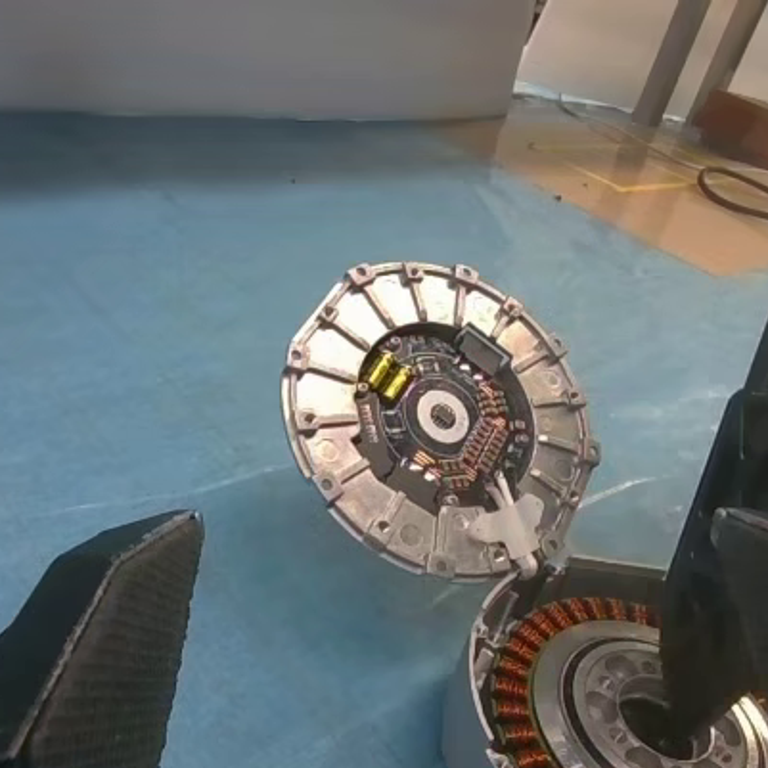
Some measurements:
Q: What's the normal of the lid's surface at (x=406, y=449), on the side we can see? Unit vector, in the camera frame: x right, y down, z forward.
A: x=0.40, y=-0.44, z=-0.81
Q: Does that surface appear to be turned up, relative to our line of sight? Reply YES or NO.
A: YES
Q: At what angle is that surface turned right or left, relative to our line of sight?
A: right by 27°
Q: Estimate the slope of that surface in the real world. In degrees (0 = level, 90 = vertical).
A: 31°
